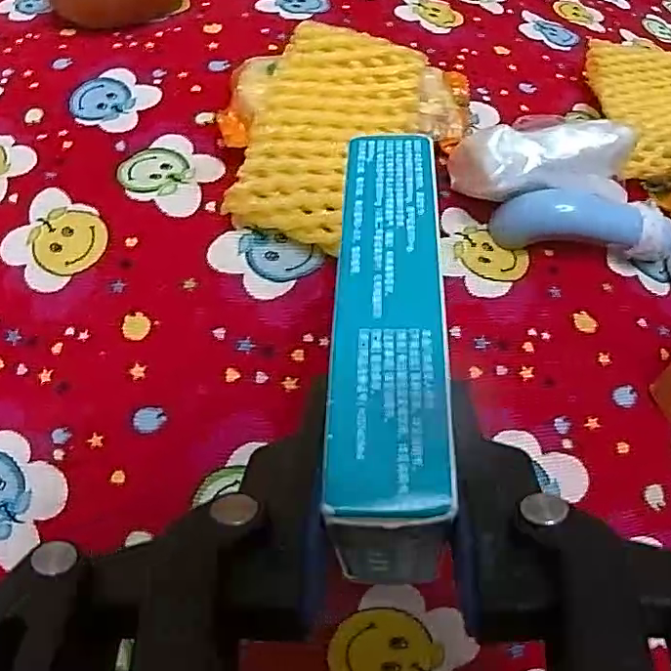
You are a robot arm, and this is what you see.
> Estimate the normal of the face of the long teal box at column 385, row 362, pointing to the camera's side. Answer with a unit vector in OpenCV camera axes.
[-0.10, -0.56, -0.82]
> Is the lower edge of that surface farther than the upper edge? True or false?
false
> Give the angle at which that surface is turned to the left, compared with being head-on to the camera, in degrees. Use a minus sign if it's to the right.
2
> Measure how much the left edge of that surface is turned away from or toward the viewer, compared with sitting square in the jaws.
2 degrees away from the viewer
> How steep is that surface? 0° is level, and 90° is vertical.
13 degrees
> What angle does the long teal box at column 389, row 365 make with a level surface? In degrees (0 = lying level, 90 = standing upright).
3 degrees
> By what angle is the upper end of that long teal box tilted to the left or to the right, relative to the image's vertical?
0 degrees
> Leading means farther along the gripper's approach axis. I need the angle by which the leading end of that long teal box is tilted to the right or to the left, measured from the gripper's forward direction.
1 degree to the left
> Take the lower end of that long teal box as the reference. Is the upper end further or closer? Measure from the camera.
further
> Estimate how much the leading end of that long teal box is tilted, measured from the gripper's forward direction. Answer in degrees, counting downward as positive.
-33
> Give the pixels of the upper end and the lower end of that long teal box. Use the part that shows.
column 388, row 133 and column 392, row 595
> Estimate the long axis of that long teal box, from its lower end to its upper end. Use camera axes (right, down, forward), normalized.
[0.05, -0.84, 0.54]
